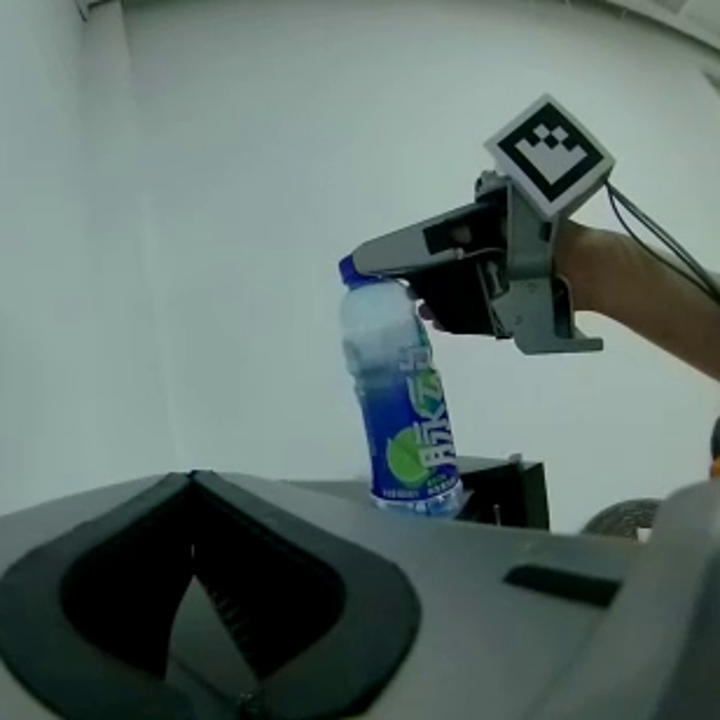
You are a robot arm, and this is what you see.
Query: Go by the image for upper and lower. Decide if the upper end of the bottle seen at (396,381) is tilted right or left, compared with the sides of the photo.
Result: left
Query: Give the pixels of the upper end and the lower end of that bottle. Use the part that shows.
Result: (360,254) and (421,521)
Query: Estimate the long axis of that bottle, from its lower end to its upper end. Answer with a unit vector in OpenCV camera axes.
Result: x=-0.23, y=-0.97, z=-0.02
